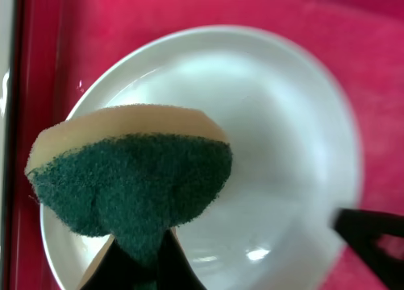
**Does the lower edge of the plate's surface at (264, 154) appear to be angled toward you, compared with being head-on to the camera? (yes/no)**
No

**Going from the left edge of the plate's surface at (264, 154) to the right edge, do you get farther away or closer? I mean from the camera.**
Farther away

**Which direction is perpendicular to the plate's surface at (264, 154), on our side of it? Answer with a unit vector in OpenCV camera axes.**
x=0.38, y=0.19, z=-0.91

